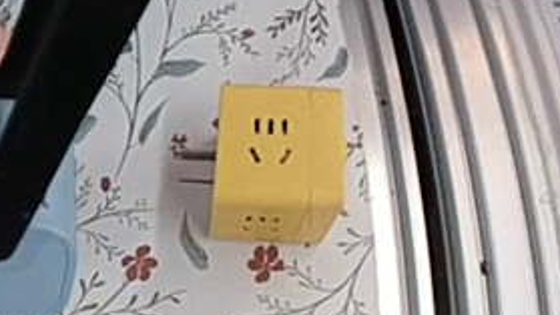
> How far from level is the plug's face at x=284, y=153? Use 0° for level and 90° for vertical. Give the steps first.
Normal (right, down, forward): [0.10, -0.40, -0.91]
Up: [0.11, -0.40, -0.91]
Result: 0°.
